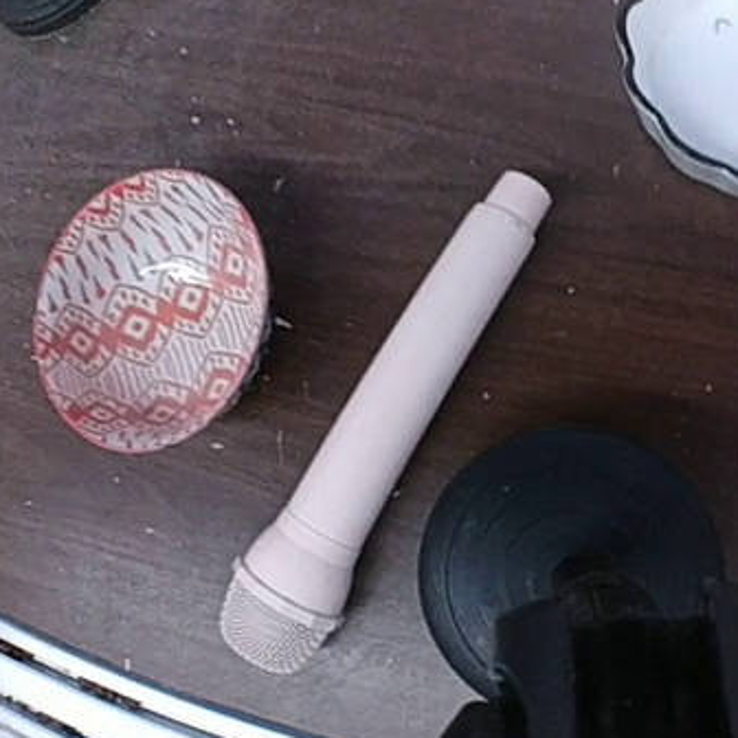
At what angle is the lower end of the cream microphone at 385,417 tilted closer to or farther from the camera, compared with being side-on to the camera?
Closer by 3 deg

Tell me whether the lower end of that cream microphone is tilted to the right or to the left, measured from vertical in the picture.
Left

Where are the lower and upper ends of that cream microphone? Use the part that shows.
252,664 and 533,179

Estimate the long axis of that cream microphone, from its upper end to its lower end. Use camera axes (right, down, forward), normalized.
(-0.52, 0.85, -0.09)

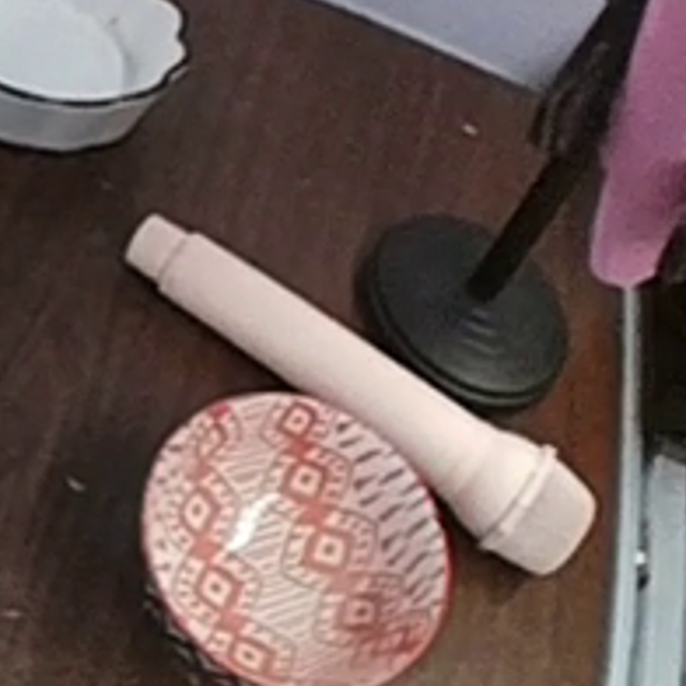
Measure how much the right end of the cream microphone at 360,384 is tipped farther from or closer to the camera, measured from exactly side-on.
Closer by 5 deg

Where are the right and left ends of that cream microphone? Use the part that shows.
578,546 and 138,228

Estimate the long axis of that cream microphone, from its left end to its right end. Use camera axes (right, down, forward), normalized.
(0.82, 0.56, -0.11)

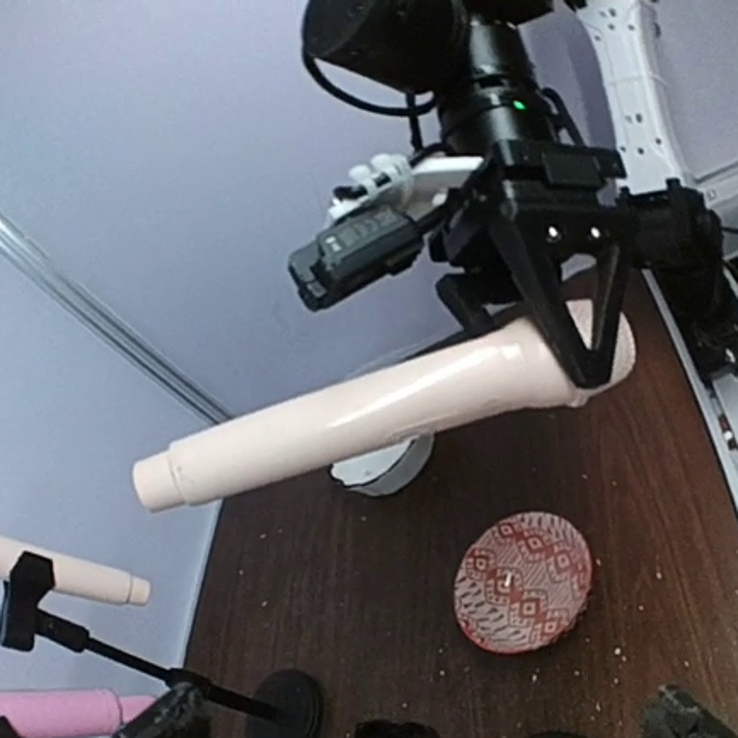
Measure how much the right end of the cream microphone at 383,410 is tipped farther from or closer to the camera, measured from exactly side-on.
Closer by 5 deg

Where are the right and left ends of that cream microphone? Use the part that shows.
632,336 and 135,488

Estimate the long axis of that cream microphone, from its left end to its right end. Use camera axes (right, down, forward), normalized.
(0.95, -0.30, -0.08)

